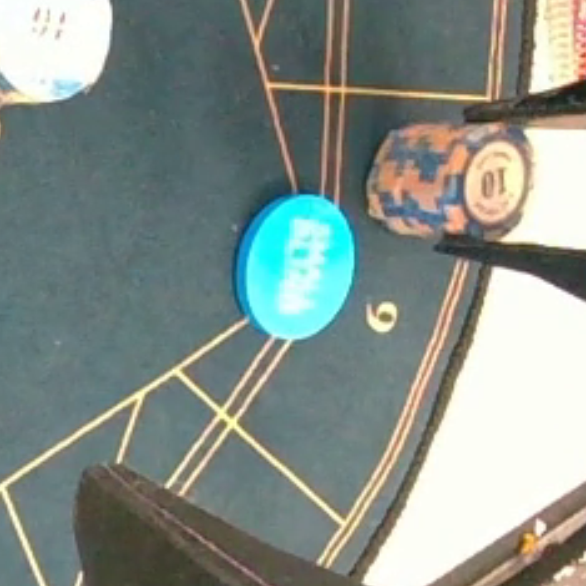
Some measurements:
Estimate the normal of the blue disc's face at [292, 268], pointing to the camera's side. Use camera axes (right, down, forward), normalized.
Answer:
[0.70, 0.13, -0.70]
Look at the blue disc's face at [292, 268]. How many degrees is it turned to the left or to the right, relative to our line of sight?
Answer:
45° right.
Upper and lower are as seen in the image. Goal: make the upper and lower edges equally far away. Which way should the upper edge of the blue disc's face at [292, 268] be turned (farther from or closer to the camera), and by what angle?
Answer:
Turn it 9° farther from the camera.
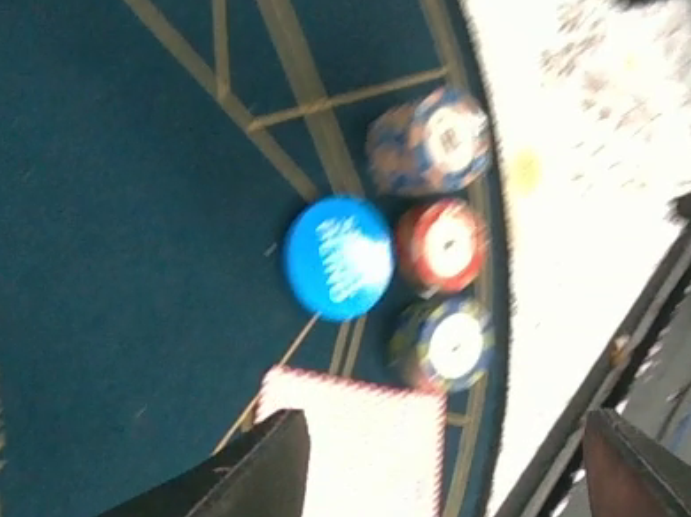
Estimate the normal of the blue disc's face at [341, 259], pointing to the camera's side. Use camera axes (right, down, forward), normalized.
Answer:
[0.48, -0.07, -0.87]
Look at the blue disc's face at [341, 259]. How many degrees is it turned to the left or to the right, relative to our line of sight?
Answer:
28° right.
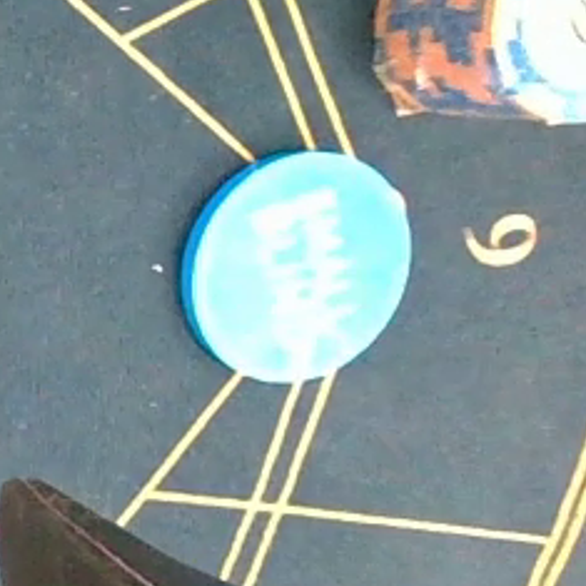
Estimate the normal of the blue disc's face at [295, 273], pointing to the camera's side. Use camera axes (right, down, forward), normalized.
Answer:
[0.52, 0.22, -0.82]
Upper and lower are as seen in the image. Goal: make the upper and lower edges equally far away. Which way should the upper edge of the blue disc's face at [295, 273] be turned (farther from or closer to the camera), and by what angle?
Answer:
Turn it 14° farther from the camera.
